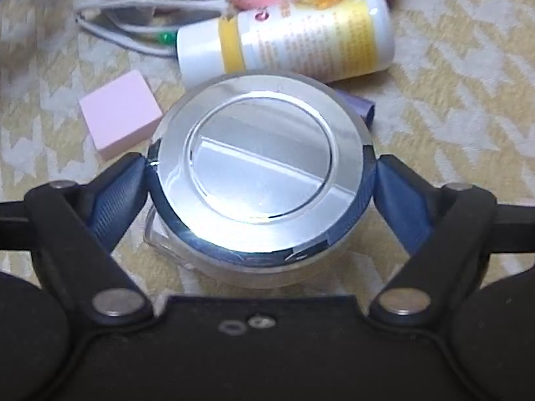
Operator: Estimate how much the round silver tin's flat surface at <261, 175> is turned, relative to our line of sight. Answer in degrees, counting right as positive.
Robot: -3
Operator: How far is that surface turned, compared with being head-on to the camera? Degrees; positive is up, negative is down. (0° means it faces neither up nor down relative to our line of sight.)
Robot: 25
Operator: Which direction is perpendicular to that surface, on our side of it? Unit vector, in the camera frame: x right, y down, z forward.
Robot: (-0.03, -0.37, -0.93)
